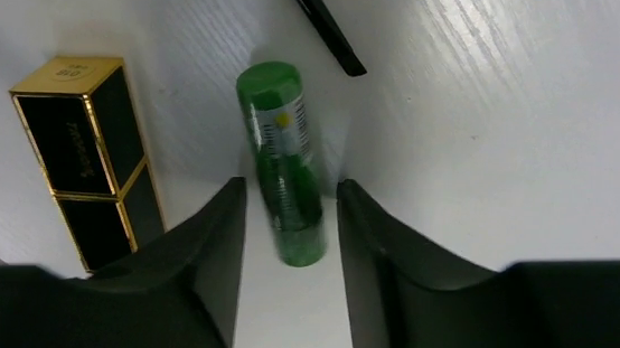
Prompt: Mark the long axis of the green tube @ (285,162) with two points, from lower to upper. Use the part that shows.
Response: (309,265) and (261,63)

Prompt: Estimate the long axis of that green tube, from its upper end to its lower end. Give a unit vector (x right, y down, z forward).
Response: [0.16, 0.77, 0.62]

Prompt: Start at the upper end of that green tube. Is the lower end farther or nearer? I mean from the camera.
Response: Farther

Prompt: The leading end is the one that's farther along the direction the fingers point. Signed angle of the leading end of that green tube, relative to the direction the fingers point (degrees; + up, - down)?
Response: 73

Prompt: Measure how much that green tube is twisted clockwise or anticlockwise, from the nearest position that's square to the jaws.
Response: Anticlockwise by 10 degrees

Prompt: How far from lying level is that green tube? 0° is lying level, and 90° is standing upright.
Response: 0 degrees

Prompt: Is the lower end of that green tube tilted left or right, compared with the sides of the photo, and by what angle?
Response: Right by 13 degrees

